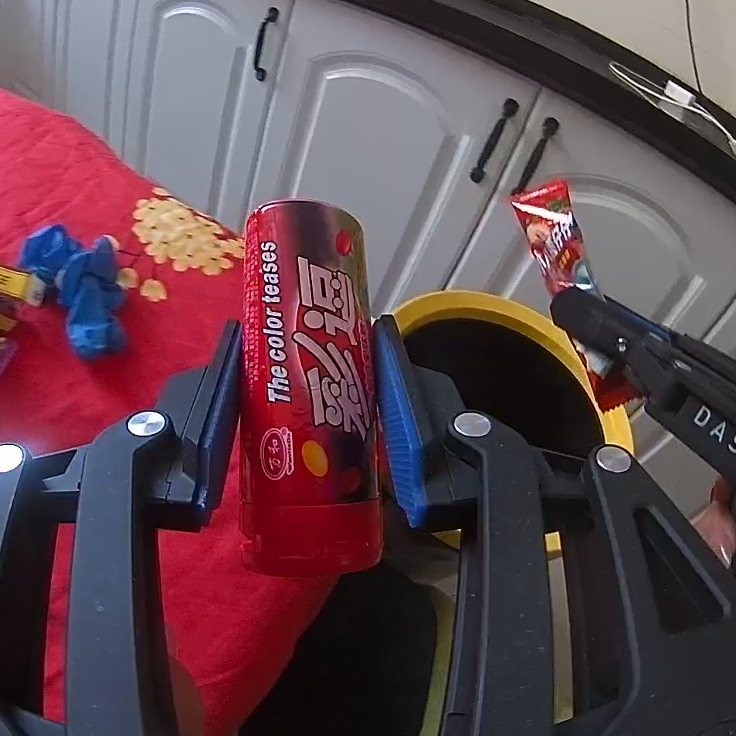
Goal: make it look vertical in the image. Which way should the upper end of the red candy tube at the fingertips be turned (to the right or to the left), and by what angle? turn it 2° to the right
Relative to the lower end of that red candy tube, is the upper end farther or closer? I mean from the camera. farther
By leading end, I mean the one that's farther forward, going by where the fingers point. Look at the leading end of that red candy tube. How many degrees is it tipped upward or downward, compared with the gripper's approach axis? 45° upward
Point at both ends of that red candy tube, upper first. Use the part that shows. [302, 199] and [317, 578]
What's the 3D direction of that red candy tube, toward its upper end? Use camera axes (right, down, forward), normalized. (-0.08, -0.98, 0.20)
